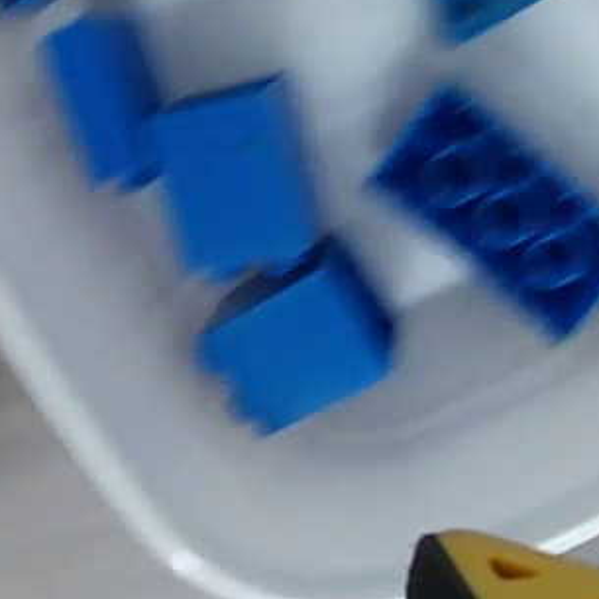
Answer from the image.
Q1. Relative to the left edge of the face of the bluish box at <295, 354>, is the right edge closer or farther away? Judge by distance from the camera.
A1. closer

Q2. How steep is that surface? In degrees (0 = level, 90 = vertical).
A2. 3°

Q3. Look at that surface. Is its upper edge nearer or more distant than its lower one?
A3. nearer

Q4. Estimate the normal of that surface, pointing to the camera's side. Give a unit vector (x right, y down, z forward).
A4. (-0.13, 0.38, -0.91)

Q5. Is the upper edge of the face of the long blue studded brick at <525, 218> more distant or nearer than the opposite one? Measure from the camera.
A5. nearer

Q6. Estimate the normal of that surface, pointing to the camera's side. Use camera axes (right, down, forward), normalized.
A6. (-0.21, 0.34, -0.92)

